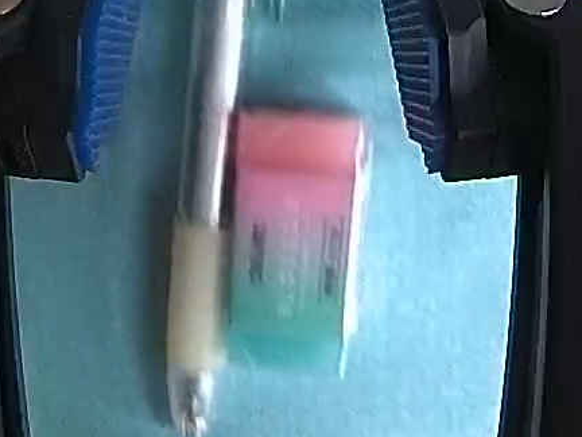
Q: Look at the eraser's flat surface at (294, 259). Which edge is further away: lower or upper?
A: lower
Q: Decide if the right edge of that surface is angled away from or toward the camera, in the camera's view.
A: toward
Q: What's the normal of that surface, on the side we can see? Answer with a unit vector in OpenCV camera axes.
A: x=-0.18, y=0.29, z=-0.94
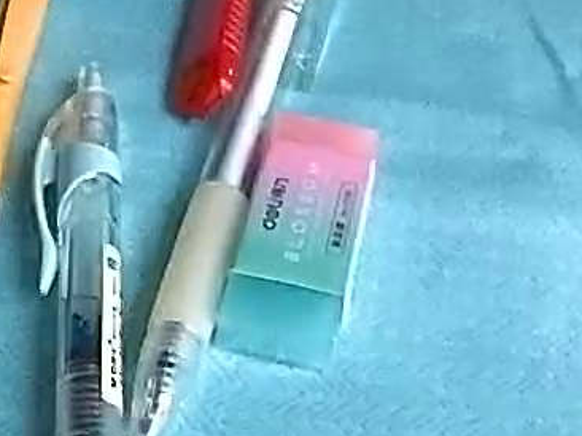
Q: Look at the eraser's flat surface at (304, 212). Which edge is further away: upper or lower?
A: upper
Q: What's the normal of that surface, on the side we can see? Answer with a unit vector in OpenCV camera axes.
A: x=0.08, y=-0.65, z=-0.76
